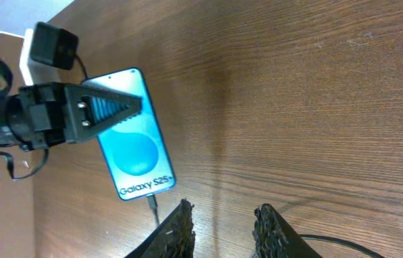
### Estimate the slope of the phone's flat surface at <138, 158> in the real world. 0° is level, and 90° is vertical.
41 deg

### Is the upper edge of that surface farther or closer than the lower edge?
Closer

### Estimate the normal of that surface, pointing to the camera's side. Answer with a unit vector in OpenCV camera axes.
x=-0.03, y=0.14, z=-0.99

